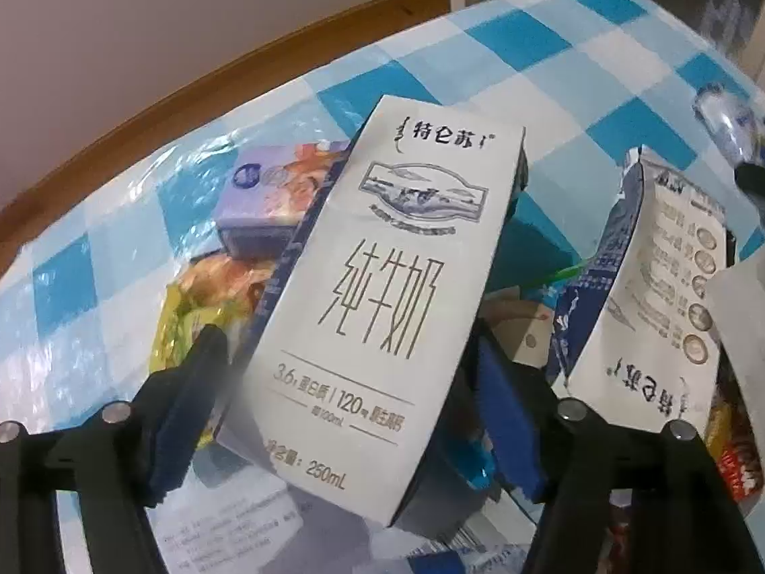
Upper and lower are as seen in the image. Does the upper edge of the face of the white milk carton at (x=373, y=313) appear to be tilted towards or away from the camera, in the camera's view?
away

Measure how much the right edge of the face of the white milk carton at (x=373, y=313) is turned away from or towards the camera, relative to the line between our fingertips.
6° towards

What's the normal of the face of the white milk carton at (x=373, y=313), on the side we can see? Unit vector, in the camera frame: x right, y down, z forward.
[-0.01, -0.38, -0.93]

